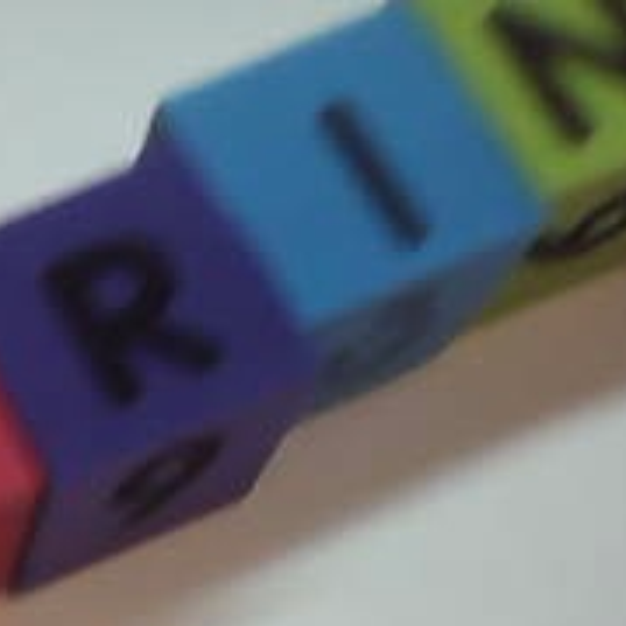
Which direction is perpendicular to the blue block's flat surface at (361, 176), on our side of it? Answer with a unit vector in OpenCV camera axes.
[0.26, -0.51, -0.82]
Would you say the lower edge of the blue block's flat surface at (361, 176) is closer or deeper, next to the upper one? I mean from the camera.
Closer
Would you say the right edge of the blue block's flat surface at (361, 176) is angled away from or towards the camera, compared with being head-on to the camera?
Away from the camera
